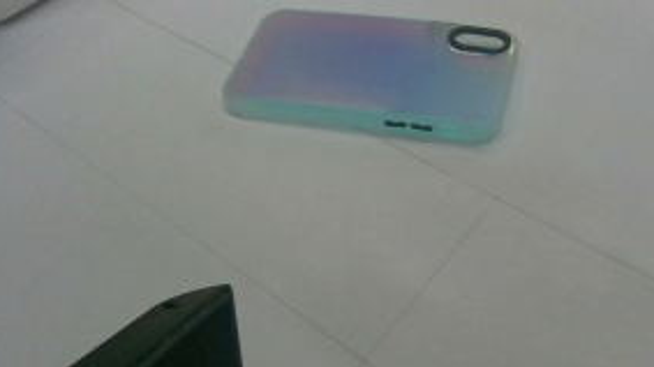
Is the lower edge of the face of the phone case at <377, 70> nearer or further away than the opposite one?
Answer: Nearer
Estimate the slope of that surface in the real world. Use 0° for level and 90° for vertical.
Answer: 1 degree
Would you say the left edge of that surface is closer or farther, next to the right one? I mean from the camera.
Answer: Farther
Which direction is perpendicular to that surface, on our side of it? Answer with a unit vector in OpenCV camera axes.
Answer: [-0.24, -0.62, -0.75]
